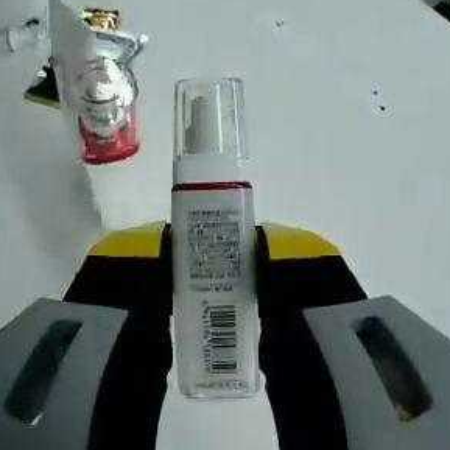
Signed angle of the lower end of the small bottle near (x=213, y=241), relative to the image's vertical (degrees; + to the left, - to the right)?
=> -2
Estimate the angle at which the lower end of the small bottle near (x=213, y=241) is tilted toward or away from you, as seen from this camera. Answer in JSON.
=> {"direction": "away", "degrees": 5}
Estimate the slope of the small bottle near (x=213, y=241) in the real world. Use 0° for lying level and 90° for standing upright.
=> 22°.
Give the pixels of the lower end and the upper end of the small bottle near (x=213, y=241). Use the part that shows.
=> (x=219, y=398) and (x=209, y=79)
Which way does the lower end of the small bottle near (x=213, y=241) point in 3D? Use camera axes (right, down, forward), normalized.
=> [0.04, 1.00, 0.01]
